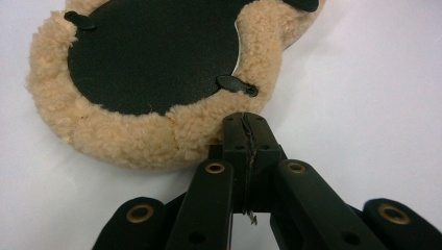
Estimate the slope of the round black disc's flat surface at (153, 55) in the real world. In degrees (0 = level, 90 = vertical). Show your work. Normal (right, down, forward): (-0.01, -0.32, -0.95)
Up: (0.00, -0.43, -0.90)
Result: 7 deg
